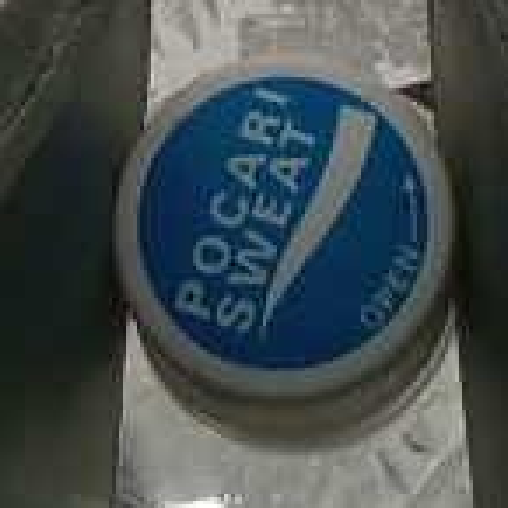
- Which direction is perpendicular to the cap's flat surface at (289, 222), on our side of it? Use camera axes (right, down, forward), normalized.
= [-0.06, -0.25, -0.97]
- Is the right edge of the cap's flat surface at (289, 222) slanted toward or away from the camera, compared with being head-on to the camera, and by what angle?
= 2 deg toward the camera
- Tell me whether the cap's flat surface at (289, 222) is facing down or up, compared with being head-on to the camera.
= up
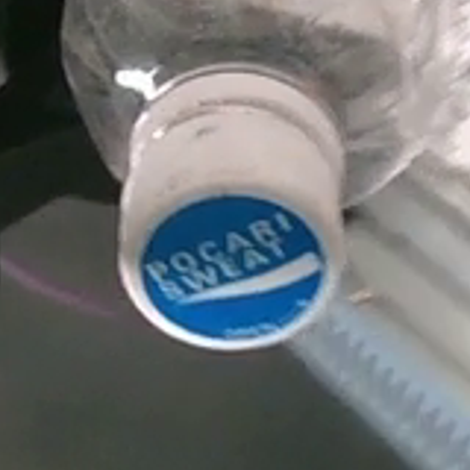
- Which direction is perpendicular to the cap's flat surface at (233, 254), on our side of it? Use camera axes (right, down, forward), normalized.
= [-0.02, 0.59, -0.81]
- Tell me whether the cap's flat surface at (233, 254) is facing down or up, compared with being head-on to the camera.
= down
